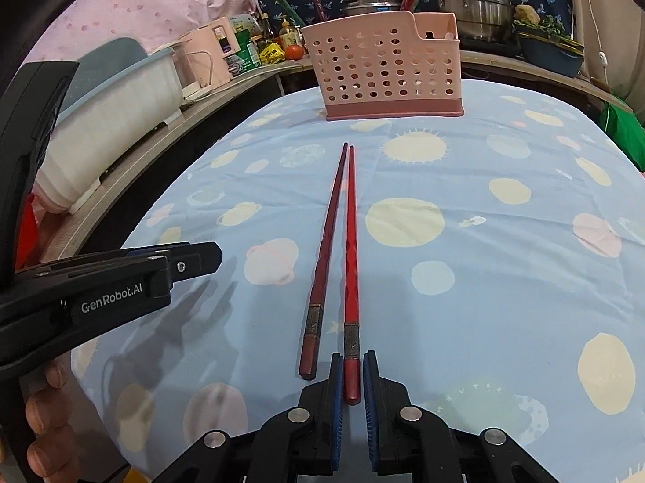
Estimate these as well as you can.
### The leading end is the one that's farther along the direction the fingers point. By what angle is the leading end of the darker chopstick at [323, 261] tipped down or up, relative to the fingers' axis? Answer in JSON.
{"direction": "up", "degrees": 41}

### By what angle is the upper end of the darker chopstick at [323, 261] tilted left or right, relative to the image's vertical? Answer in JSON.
{"direction": "right", "degrees": 10}

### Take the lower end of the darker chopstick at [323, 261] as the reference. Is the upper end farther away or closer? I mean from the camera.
Farther away

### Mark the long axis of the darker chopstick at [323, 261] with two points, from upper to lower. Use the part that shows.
[345, 143] and [305, 380]

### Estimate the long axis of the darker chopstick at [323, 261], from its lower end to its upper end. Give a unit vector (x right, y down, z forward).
(0.13, -0.71, 0.70)

